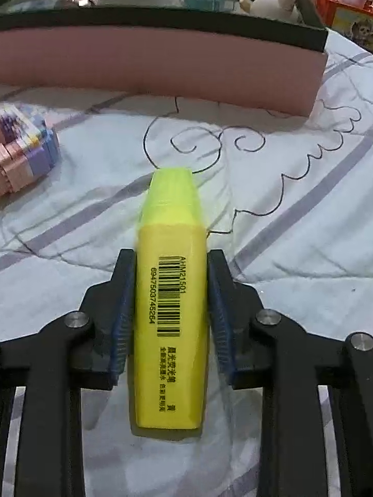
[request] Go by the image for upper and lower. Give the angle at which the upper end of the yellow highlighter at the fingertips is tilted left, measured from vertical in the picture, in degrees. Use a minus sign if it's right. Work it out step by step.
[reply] Ends: upper column 174, row 168; lower column 168, row 429
Result: -1
